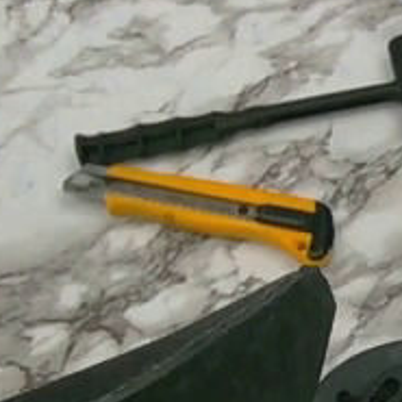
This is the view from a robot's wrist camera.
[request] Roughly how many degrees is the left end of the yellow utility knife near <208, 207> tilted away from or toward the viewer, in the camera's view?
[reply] 21° away from the viewer
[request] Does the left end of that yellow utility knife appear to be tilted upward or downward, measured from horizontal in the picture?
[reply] Upward
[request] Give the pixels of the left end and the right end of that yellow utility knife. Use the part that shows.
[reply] <66, 176> and <335, 235>
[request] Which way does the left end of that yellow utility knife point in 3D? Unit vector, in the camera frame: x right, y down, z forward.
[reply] (-0.91, -0.22, 0.36)
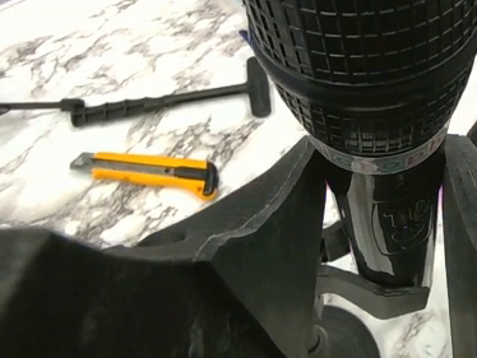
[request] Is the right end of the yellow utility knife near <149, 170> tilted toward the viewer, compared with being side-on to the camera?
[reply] Yes
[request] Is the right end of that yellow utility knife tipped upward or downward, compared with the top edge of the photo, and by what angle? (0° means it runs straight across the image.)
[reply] 7° downward
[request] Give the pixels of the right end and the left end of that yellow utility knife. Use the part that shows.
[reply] <219, 179> and <71, 161>
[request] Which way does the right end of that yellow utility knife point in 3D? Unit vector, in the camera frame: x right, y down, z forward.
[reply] (0.95, 0.15, -0.28)
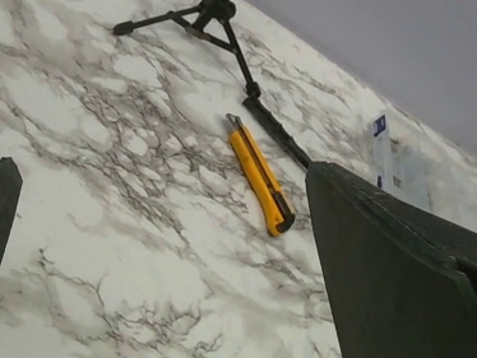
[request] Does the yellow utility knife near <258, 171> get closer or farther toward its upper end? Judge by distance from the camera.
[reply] Farther
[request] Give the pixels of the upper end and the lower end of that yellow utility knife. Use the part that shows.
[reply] <229, 114> and <288, 231>
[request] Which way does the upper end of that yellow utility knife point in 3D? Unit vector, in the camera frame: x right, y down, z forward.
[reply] (-0.42, -0.87, 0.24)
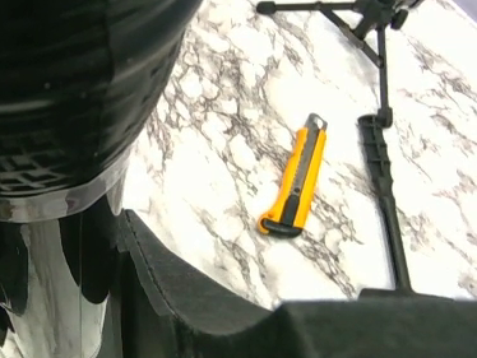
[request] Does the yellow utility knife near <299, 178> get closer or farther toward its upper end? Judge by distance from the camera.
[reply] Farther
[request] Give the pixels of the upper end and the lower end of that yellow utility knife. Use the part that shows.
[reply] <320, 115> and <279, 239>
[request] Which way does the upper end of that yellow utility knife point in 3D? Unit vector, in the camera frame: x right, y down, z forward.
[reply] (0.31, -0.80, 0.52)
